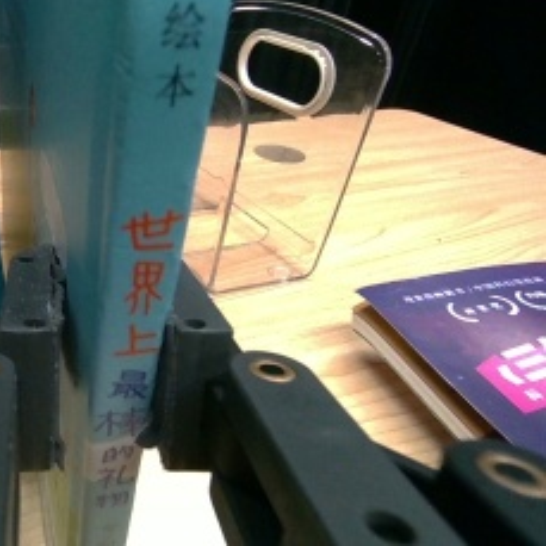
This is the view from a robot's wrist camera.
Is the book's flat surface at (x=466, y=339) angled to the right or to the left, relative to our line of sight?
to the right

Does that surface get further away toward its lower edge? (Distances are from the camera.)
no

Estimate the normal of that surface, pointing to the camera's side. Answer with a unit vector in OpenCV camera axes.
x=0.17, y=-0.80, z=-0.58

